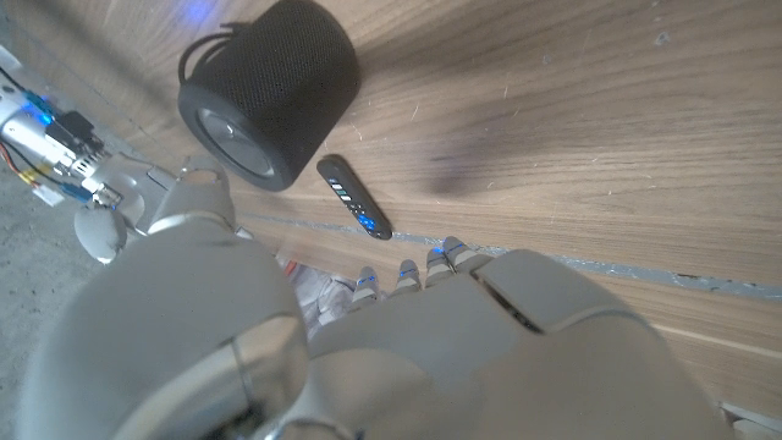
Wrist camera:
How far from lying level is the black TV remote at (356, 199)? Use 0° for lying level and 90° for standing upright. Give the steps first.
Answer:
Ends: upper (324, 156); lower (387, 240)
Axis, lower to upper (right, down, forward): (-0.47, -0.63, -0.62)
Up: (-0.43, 0.79, -0.45)
Result: 1°
